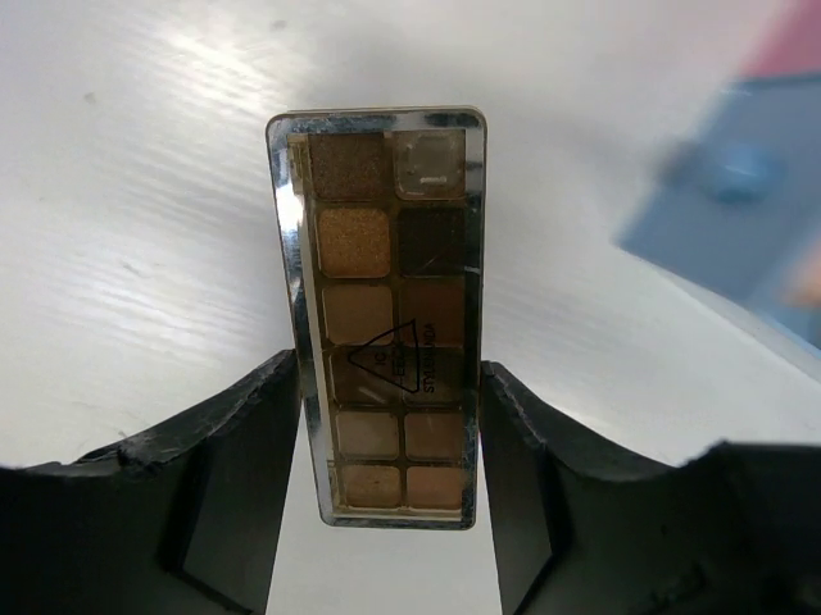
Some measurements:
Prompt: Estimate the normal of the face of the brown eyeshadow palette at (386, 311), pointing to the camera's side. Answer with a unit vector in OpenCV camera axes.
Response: [-0.05, 0.39, -0.92]

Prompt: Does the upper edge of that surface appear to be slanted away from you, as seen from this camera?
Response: No

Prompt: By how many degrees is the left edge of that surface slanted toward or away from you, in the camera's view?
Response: 6° away

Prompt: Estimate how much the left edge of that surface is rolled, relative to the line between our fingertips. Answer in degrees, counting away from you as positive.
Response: 3

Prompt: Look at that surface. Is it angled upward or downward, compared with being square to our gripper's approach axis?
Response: Up

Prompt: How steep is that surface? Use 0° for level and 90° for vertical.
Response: 11°

